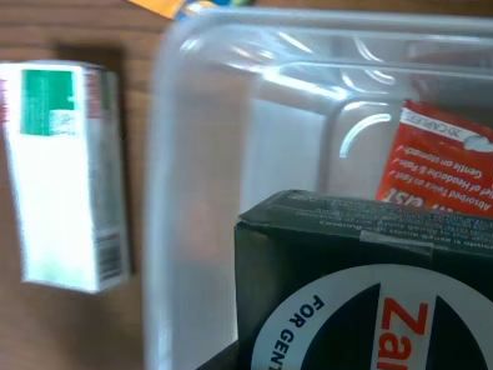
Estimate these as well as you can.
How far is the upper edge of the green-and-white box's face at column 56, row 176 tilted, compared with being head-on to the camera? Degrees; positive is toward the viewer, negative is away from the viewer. 7
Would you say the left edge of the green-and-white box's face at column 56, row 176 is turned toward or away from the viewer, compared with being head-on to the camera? away
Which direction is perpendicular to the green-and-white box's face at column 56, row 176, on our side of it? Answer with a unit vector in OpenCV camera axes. [-0.49, 0.08, -0.87]
